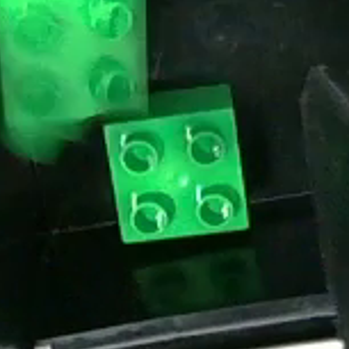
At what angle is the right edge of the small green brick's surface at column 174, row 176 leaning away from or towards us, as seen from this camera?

1 degree towards

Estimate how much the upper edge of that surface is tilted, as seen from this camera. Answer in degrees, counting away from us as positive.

-16

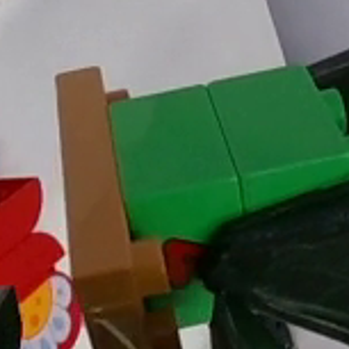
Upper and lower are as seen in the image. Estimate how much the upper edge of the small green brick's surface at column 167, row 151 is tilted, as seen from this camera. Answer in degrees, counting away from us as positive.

54

